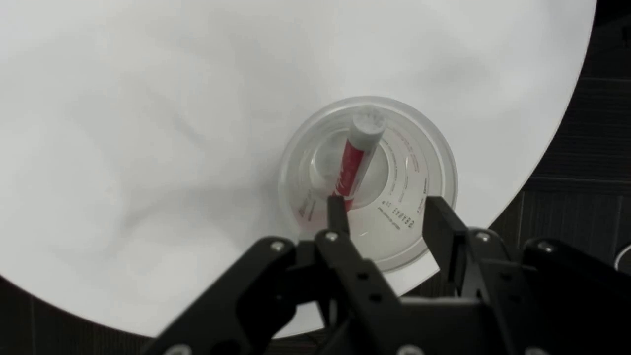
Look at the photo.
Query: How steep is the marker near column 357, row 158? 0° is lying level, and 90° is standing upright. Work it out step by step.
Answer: Ends: lower column 339, row 208; upper column 376, row 107
Axis, upper to lower (right, down, forward): [-0.08, 0.46, 0.88]
Up: [0.01, 0.11, -0.99]
Result: 56 degrees
